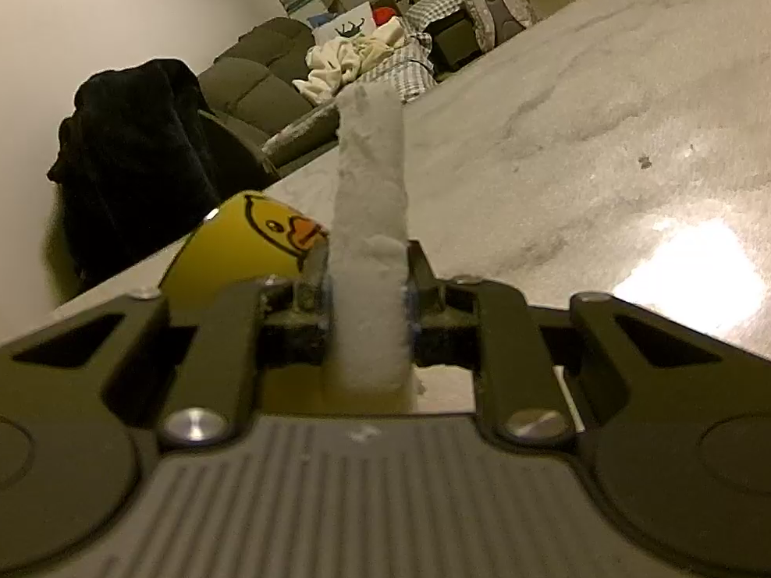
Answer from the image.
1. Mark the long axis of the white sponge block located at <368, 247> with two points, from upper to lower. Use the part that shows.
<372, 82> and <364, 411>
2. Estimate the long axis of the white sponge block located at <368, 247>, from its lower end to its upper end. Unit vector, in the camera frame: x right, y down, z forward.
(0.00, -0.85, 0.53)
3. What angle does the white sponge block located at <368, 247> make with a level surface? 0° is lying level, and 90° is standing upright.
19 deg
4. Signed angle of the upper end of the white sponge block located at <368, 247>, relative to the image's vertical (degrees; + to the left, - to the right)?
-1
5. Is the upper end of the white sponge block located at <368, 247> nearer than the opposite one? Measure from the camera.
No
